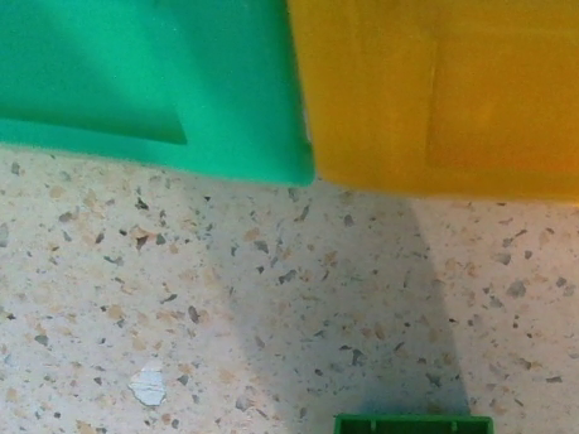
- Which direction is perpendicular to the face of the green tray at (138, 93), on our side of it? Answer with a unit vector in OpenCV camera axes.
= [-0.30, 0.64, -0.71]
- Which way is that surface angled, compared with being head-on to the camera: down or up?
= down
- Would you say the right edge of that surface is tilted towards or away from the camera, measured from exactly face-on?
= towards the camera
